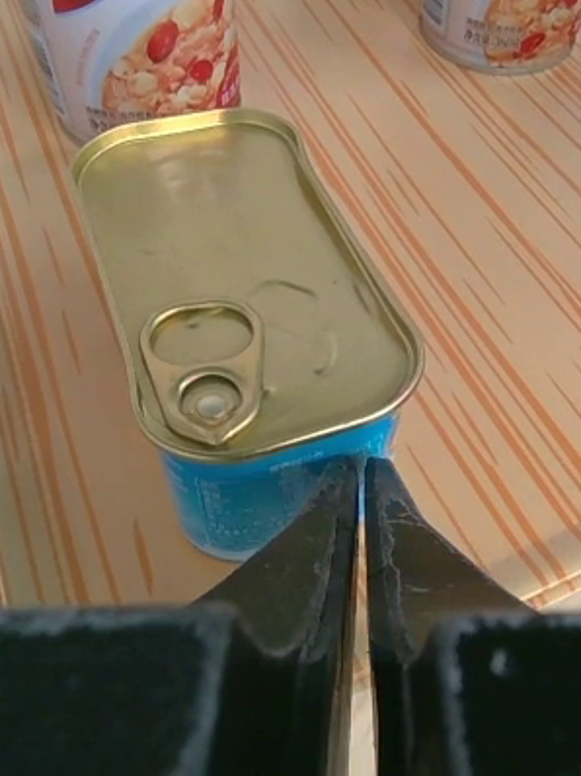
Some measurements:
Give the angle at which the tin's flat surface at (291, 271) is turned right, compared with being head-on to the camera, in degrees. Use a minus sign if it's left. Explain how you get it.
Normal (right, down, forward): (-0.02, -0.61, -0.79)
Result: -1

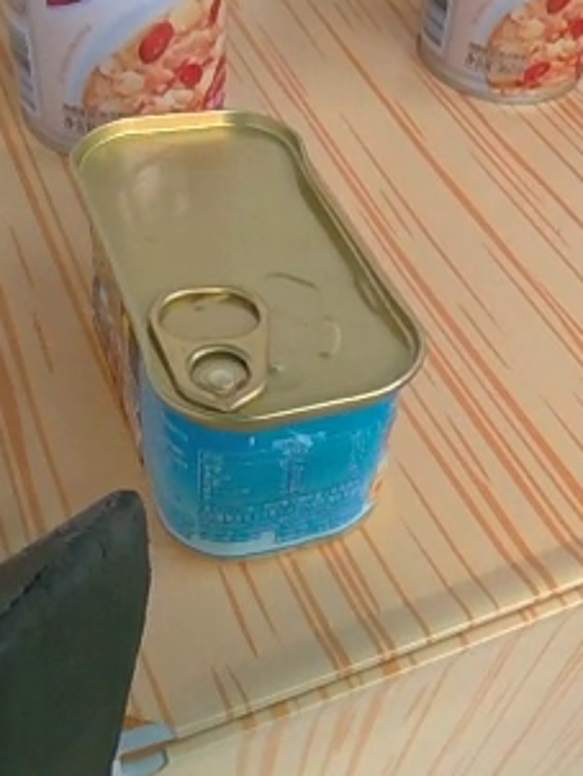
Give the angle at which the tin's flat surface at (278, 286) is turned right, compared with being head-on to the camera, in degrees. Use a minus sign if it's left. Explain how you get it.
Normal (right, down, forward): (0.07, -0.71, -0.70)
Result: 6

